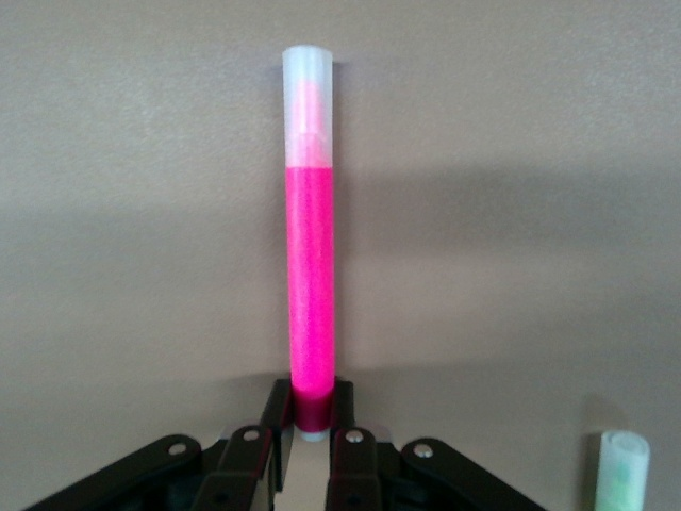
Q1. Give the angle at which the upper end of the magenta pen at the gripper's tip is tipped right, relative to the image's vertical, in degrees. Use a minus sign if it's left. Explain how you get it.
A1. Ends: upper (307, 46); lower (314, 440)
Result: -1

